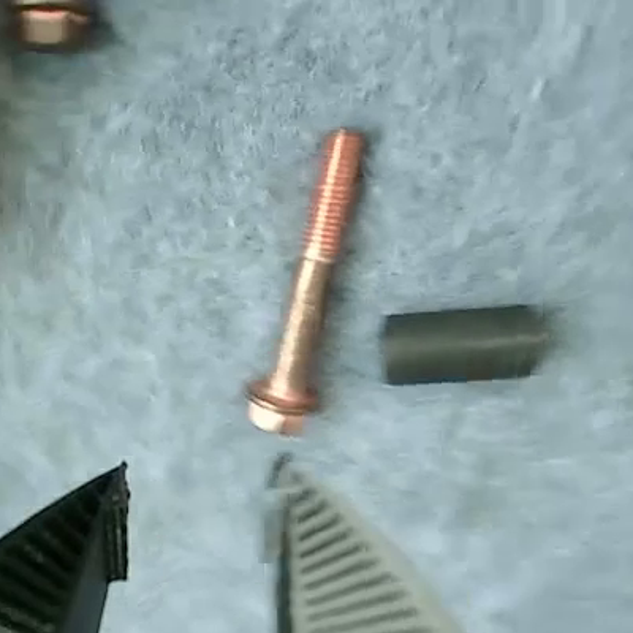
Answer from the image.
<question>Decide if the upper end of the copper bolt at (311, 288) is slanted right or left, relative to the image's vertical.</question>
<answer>Right.</answer>
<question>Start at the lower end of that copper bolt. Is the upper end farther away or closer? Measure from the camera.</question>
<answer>Closer.</answer>
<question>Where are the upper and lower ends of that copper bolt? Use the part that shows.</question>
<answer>(350, 131) and (276, 433)</answer>
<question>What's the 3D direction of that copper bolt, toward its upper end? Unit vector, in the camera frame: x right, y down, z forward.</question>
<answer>(0.22, -0.94, -0.27)</answer>
